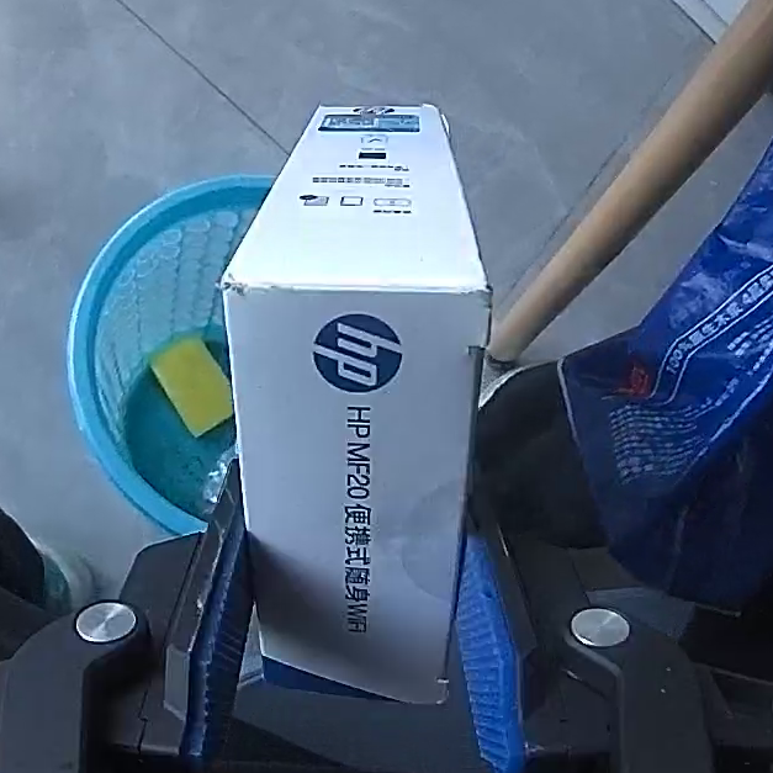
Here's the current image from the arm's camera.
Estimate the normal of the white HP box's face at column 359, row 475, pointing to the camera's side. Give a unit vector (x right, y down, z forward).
(-0.05, 0.50, -0.87)
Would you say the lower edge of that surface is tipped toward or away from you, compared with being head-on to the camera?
away
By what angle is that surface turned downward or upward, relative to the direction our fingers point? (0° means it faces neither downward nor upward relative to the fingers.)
8° down
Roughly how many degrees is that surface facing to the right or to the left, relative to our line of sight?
6° left
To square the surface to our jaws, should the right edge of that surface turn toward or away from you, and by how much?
turn it 6° away from me
